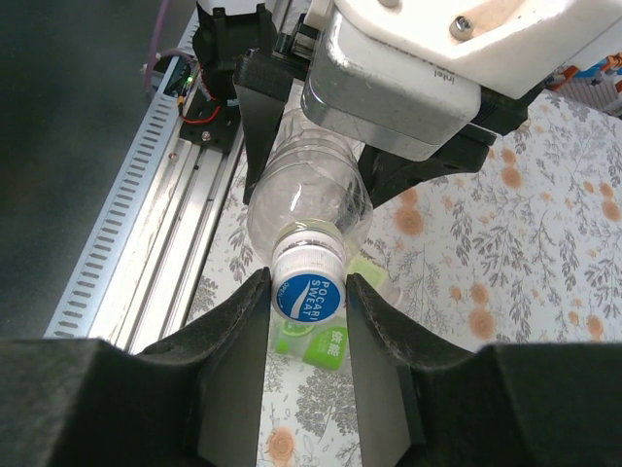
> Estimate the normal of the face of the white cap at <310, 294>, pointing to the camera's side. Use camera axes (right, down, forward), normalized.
x=0.07, y=0.49, z=-0.87
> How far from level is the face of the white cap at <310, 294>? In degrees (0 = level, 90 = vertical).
50°
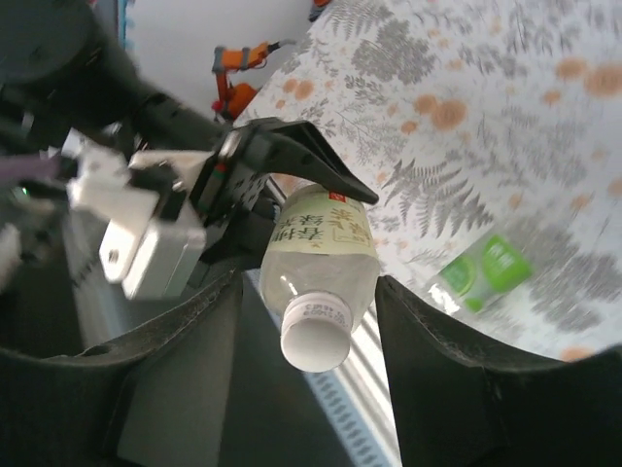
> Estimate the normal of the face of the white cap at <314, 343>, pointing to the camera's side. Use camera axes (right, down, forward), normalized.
x=-0.03, y=0.32, z=-0.95
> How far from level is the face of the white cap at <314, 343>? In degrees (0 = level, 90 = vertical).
47°
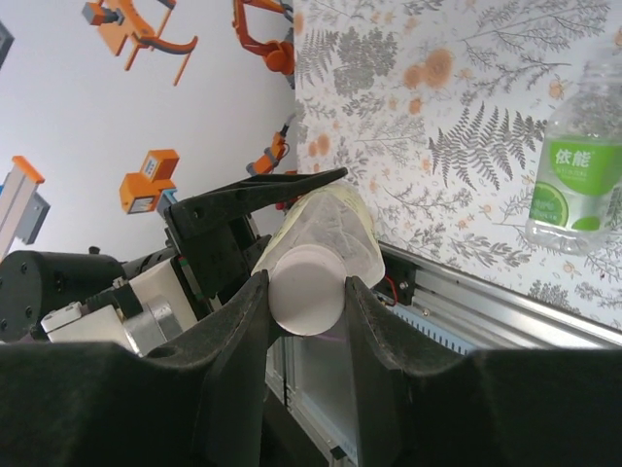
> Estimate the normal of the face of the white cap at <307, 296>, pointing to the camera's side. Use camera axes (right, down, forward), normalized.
x=0.00, y=0.21, z=-0.98
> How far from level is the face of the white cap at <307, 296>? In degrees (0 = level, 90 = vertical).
58°
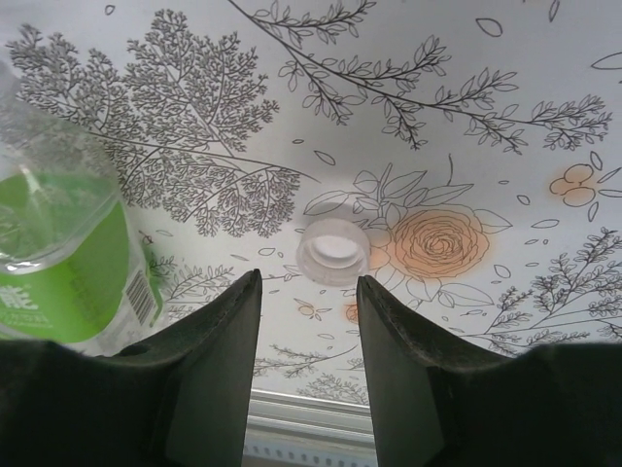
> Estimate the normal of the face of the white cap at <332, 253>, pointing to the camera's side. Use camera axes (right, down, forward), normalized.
x=-0.20, y=0.65, z=-0.73
